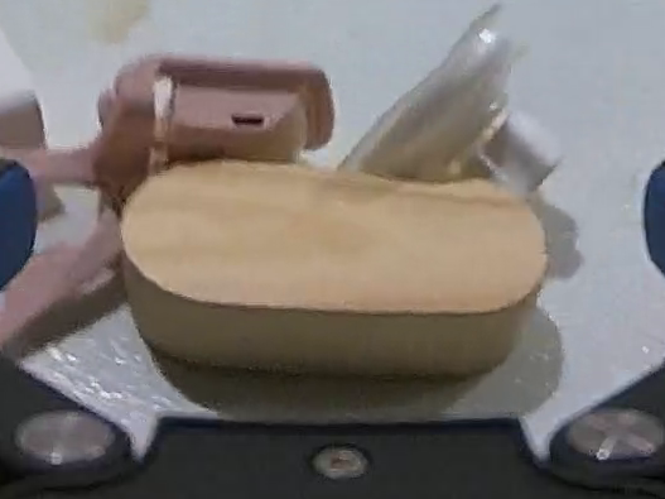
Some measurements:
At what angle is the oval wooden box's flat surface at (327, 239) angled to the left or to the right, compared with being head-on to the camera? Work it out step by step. Normal (right, down, forward): (0.08, -0.66, -0.75)
Result: To the right by 6 degrees
